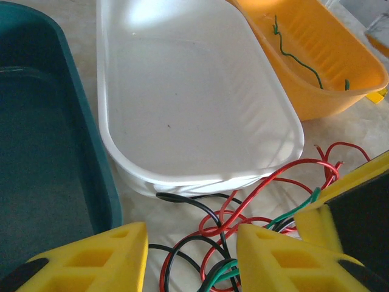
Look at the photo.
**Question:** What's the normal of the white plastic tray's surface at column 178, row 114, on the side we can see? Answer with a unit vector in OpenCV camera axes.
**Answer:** (0.25, -0.51, -0.82)

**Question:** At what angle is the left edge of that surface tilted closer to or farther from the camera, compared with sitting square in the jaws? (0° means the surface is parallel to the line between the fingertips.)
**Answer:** closer by 14°

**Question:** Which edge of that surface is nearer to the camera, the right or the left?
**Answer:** left

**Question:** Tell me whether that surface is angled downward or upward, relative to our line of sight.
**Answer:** up

